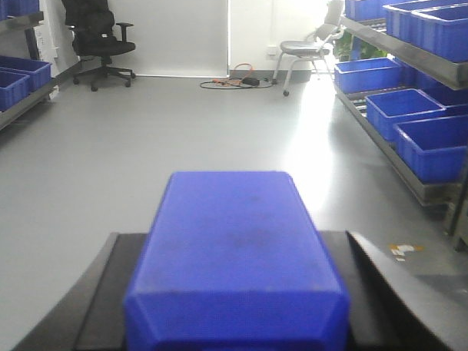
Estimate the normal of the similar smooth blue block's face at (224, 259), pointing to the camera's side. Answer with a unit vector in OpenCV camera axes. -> x=-0.01, y=-0.88, z=-0.48
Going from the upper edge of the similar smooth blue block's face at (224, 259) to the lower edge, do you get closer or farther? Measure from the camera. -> Closer
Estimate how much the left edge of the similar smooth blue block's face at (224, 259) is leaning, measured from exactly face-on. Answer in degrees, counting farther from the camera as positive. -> 2
